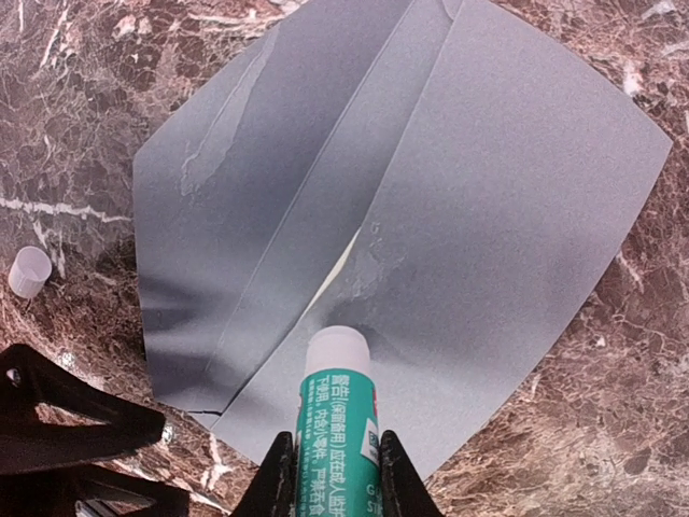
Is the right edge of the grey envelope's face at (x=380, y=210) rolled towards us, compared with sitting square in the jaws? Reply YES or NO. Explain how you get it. Normal (right, down, forward): [-0.22, 0.17, -0.96]
Line between the fingertips: [1.00, -0.01, 0.02]
Result: YES
